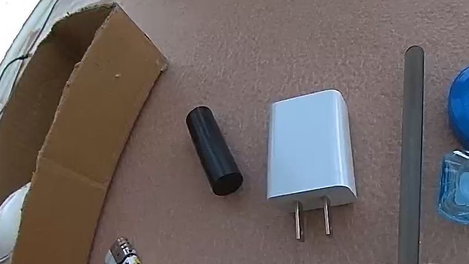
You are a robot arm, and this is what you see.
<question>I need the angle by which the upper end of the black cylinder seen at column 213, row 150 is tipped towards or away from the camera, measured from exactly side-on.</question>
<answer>39° away</answer>
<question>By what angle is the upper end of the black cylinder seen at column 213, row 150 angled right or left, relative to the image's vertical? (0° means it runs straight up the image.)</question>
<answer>22° left</answer>
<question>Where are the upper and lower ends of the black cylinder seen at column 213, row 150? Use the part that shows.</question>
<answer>column 196, row 107 and column 232, row 194</answer>
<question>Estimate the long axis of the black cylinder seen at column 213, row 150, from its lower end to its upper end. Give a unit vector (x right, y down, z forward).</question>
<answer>(-0.35, -0.69, 0.63)</answer>
